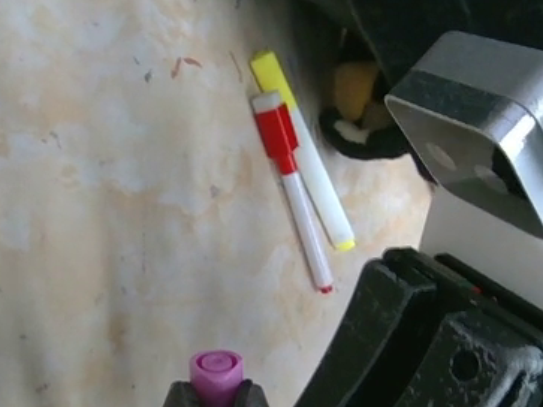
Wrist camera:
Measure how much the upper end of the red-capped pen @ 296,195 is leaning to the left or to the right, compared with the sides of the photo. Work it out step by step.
Ends: upper 265,93; lower 327,293
Result: to the left by 17 degrees
